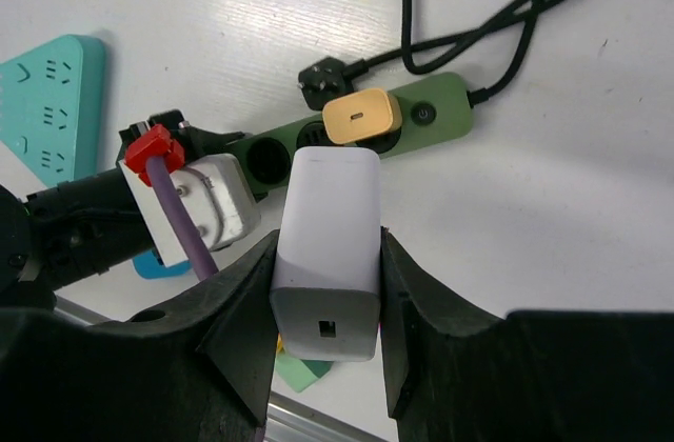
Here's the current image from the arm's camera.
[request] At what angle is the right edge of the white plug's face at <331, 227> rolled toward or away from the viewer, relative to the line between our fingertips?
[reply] 2° away
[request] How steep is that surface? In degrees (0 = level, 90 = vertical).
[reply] 55°
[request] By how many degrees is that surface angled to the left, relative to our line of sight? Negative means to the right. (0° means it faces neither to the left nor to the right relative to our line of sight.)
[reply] 0
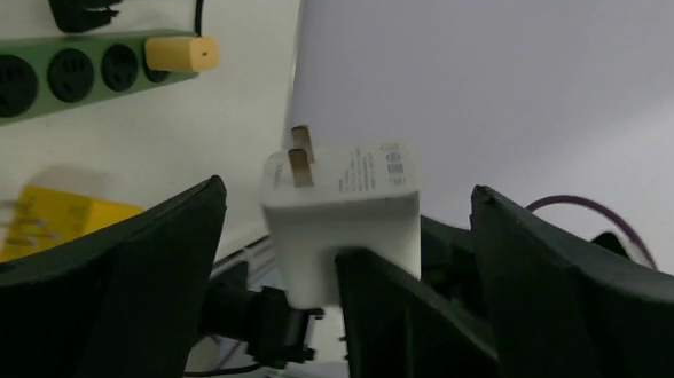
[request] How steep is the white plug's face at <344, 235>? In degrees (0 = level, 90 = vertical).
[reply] 72°
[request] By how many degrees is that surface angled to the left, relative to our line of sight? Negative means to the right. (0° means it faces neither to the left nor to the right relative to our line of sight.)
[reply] -4
